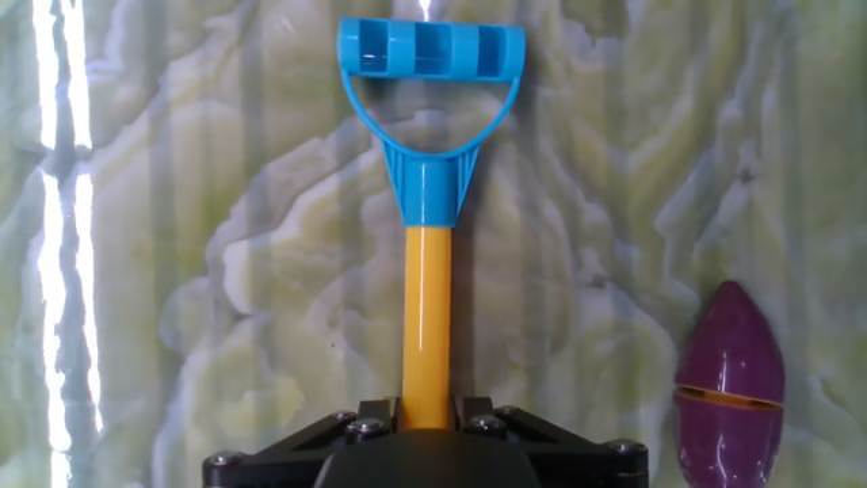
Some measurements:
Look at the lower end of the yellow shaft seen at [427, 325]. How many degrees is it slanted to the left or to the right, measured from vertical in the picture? left by 1°
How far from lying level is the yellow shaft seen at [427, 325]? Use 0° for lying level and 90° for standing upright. 1°
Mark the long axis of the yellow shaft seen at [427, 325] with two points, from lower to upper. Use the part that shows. [425, 429] and [430, 227]
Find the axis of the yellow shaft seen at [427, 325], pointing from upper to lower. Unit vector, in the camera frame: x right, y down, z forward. (-0.03, 1.00, -0.01)
